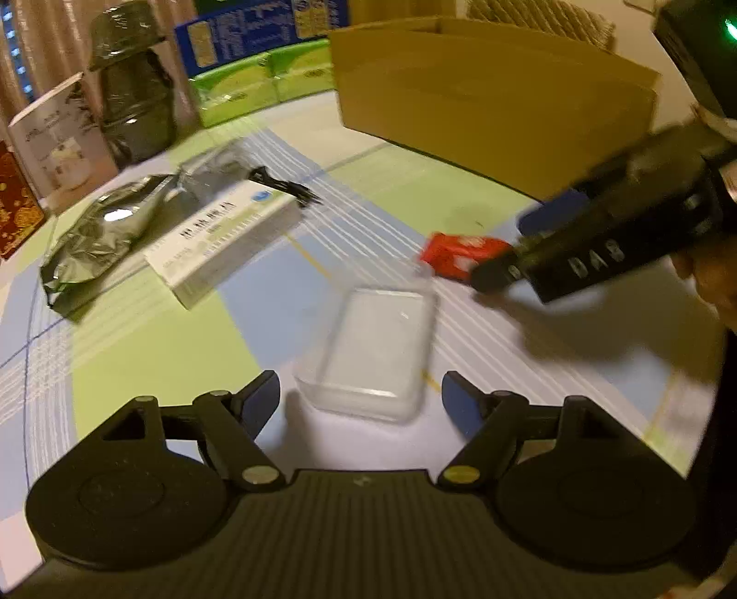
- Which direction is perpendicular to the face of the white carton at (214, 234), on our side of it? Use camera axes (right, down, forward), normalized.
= [-0.10, -0.65, -0.76]
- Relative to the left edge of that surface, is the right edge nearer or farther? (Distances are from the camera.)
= nearer
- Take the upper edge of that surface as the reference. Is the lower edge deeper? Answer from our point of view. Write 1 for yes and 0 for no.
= 0
